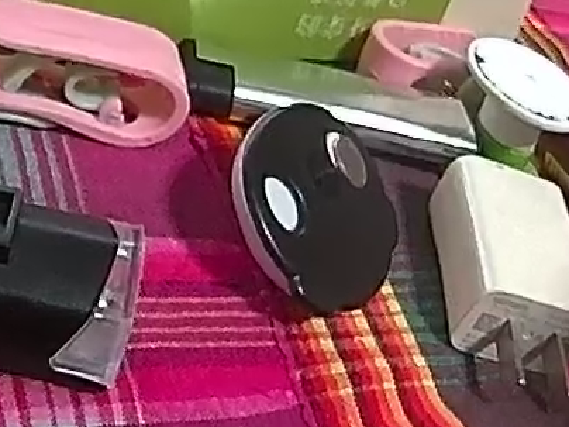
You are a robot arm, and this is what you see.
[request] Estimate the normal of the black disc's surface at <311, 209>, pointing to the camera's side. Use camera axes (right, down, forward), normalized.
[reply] x=0.69, y=-0.37, z=-0.63
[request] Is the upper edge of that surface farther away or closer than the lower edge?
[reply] Farther away.
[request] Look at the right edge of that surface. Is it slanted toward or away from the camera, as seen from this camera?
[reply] Away.
